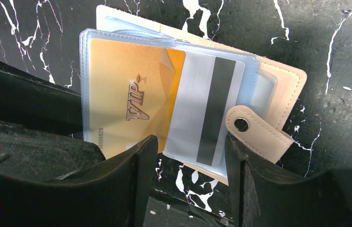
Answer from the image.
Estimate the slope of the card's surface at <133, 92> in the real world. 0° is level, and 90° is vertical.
62 deg

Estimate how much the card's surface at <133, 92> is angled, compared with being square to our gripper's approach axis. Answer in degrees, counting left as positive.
-39

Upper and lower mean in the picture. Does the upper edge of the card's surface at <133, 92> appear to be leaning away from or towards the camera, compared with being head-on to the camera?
towards the camera

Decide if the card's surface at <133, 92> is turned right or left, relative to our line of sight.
right

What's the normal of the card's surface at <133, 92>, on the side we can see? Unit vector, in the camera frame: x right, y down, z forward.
x=0.54, y=0.42, z=-0.73

